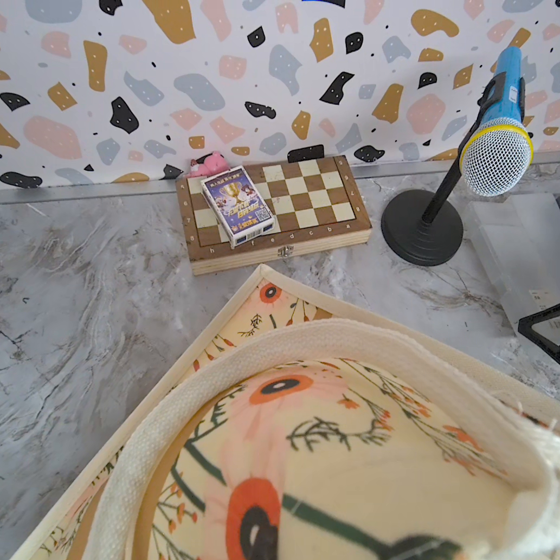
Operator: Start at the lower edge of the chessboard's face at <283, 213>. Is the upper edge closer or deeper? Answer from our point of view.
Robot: Deeper.
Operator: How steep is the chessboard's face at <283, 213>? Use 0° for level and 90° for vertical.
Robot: 1°.
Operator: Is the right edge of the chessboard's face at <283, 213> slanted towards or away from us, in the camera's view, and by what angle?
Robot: Away by 6°.
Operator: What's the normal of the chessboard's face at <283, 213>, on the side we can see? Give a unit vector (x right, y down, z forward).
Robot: (0.07, -0.48, -0.87)
